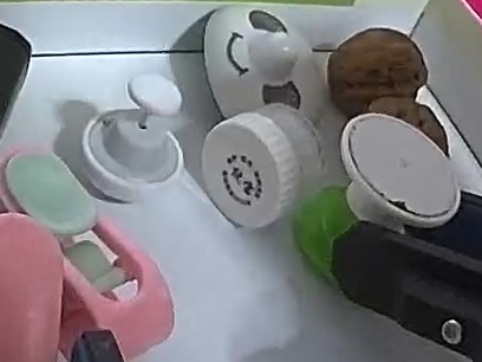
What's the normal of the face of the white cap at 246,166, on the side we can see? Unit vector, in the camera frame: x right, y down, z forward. (-0.64, 0.33, -0.70)
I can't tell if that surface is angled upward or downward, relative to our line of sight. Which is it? Down.
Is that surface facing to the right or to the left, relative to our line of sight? Left.
